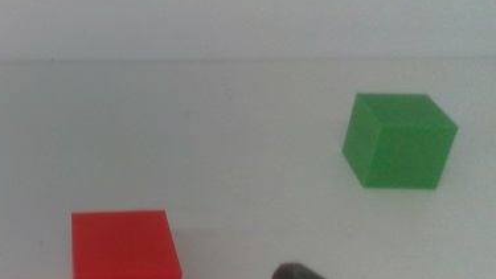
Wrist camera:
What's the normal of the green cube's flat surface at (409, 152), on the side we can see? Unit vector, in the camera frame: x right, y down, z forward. (0.16, 0.47, -0.87)
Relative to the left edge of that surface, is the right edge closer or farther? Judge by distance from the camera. farther
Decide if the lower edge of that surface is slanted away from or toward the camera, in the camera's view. away
